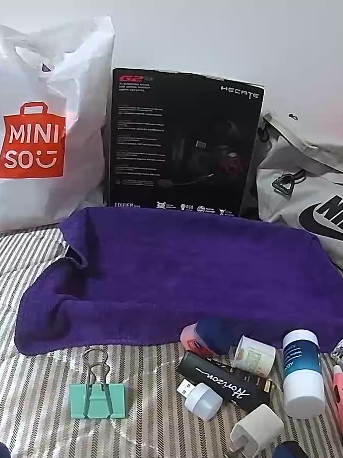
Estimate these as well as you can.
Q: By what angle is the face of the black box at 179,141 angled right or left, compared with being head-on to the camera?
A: Right by 6°
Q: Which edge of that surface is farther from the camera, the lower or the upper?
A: The lower edge
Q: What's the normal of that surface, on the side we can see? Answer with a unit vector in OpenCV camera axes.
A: x=0.08, y=0.45, z=-0.89
